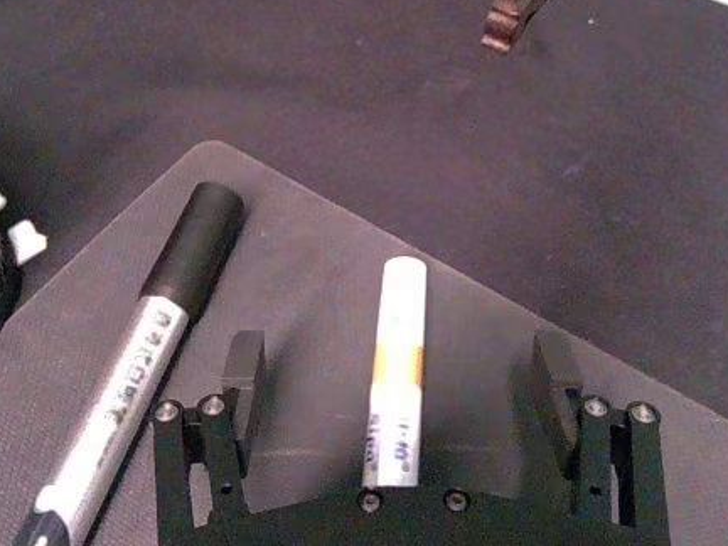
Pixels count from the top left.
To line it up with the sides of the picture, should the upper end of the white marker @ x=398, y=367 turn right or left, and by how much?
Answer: Turn it left by 5°.
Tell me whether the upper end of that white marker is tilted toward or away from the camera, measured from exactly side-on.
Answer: Away.
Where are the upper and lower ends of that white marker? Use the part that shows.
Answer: x=407, y=256 and x=388, y=489
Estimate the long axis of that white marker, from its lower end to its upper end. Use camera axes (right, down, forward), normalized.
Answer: (0.11, -0.83, 0.55)
